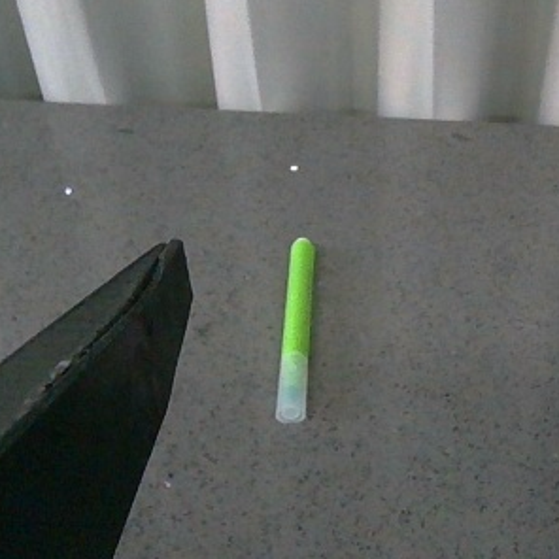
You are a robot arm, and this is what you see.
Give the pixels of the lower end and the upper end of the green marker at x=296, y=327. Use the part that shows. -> x=290, y=422 and x=302, y=238
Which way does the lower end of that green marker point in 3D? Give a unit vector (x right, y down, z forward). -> (-0.06, 0.72, -0.69)
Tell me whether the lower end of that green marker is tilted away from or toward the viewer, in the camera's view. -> toward the viewer
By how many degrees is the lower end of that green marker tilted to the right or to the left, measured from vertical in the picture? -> 4° to the left
